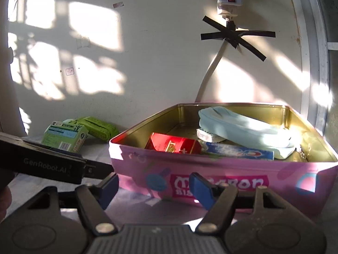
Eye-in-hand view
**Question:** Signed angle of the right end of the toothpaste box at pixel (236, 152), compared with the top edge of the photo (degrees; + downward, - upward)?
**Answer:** 7

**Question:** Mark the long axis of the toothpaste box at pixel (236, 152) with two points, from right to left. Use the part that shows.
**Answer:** (274, 156) and (198, 147)

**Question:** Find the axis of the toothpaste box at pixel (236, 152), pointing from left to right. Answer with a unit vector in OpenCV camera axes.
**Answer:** x=0.89, y=0.07, z=-0.44

